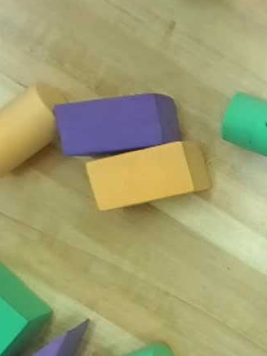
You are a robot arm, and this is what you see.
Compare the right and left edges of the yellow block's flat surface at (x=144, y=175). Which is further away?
the left edge
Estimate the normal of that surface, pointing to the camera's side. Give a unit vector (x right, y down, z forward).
(-0.41, 0.09, -0.91)
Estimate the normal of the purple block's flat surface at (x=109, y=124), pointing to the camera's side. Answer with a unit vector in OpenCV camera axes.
(-0.39, 0.00, -0.92)
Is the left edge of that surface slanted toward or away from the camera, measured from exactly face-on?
away
